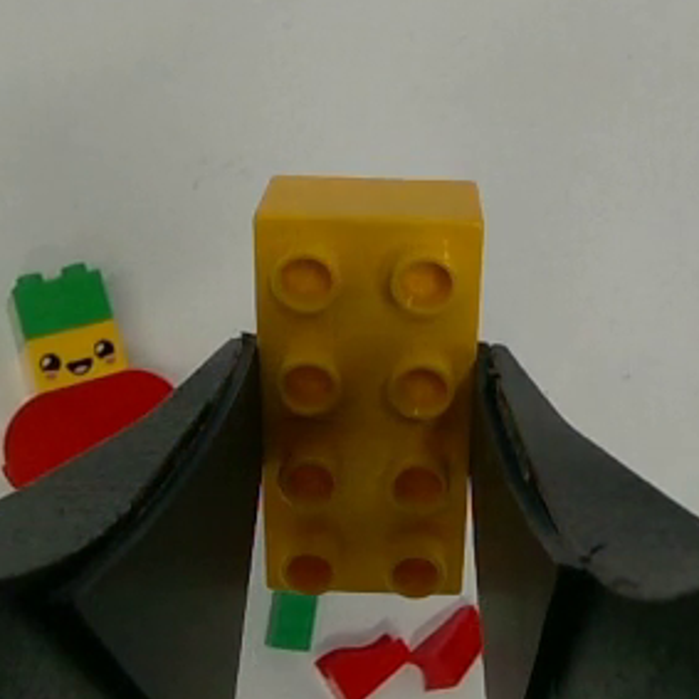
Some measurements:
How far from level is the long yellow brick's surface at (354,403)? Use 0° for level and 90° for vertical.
42 deg.

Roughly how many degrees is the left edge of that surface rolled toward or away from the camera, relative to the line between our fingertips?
0 deg.

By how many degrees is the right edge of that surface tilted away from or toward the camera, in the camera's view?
4 deg toward.

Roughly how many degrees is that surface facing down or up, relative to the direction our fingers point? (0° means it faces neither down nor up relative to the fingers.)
31 deg up.

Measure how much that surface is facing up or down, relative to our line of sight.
29 deg down.

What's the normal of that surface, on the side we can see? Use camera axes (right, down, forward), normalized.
[-0.07, 0.43, -0.90]

